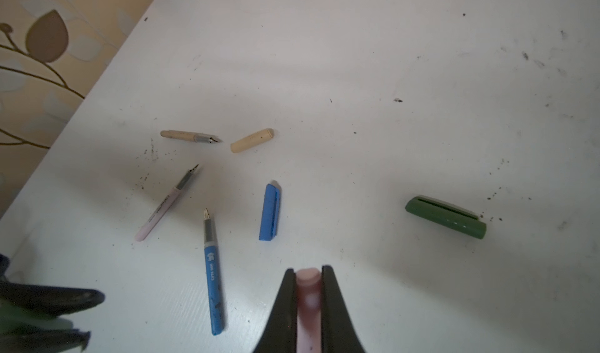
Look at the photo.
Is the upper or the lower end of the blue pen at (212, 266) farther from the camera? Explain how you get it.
Ends: lower (217, 334); upper (207, 208)
Axis, upper to lower (right, down, forward): (0.29, 0.85, -0.43)
Result: Upper.

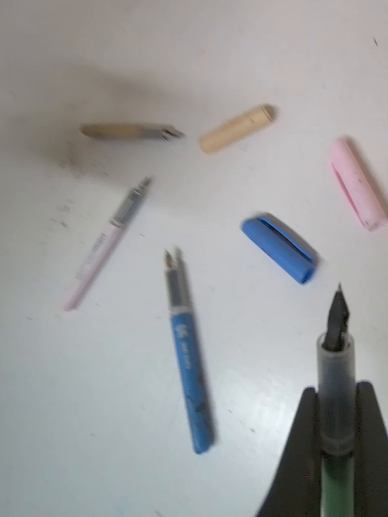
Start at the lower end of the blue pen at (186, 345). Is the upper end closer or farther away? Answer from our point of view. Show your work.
Ends: upper (170, 250); lower (204, 451)
Axis, lower to upper (right, down, forward): (-0.19, -0.90, 0.38)
Result: Farther away.

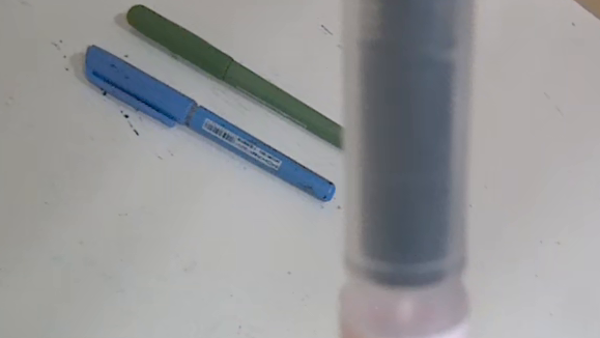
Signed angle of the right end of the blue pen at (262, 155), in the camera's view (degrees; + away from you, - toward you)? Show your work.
Ends: right (333, 195); left (189, 114)
Axis, left to right (right, down, forward): (0.88, 0.47, -0.03)
Result: -5

